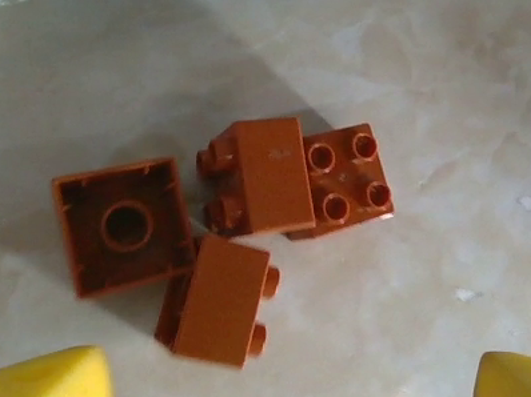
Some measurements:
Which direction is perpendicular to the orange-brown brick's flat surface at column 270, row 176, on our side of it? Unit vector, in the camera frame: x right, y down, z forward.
[0.33, -0.13, -0.94]
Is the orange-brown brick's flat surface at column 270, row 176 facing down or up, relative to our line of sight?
up
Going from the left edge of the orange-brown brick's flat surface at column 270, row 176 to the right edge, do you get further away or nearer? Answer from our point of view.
further away
